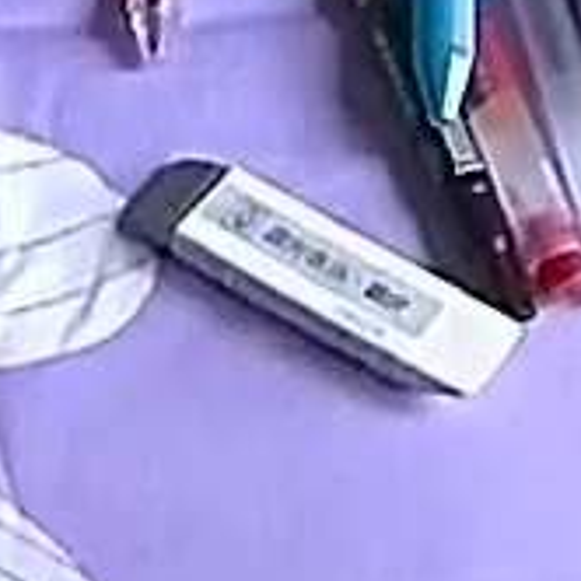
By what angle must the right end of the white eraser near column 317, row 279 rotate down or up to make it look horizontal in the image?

turn it 28° up

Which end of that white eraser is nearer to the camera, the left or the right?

the right end

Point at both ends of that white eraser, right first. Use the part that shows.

column 500, row 370 and column 138, row 180

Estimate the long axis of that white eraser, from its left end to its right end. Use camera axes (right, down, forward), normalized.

[0.84, 0.52, -0.15]

